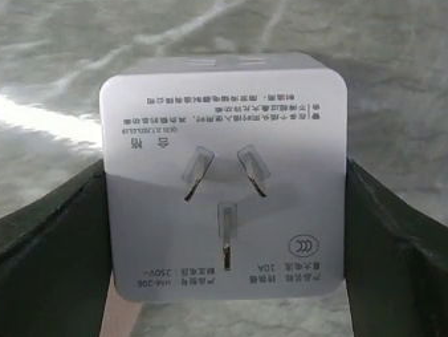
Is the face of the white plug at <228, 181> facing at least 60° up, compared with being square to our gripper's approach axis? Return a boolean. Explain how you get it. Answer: Normal (right, down, forward): x=-0.02, y=0.26, z=-0.96
Fingers: x=0.03, y=-0.84, z=0.54
Result: false
